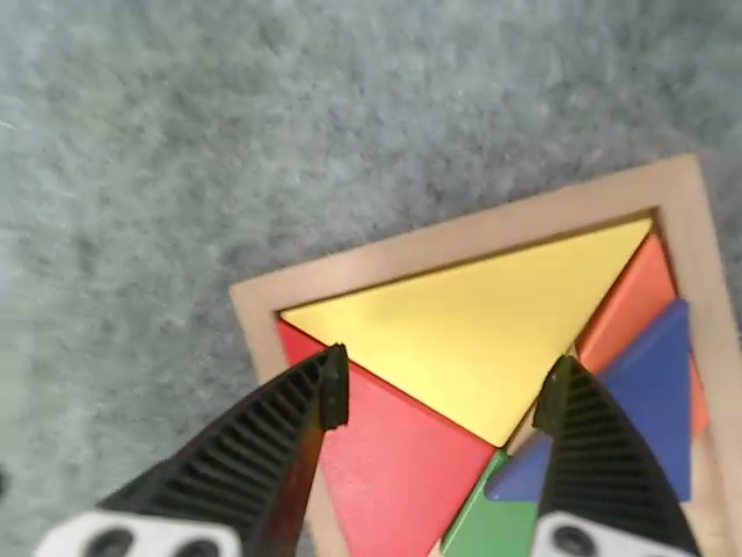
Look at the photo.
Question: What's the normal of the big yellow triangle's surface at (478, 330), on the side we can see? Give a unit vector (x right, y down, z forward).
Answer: [-0.20, 0.14, -0.97]

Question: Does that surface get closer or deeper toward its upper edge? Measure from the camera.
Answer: closer

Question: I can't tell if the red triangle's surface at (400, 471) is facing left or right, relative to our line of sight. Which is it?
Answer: left

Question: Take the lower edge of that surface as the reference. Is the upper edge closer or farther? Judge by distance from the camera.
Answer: closer

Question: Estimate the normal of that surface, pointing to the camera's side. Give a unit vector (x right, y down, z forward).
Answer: [-0.20, 0.16, -0.97]

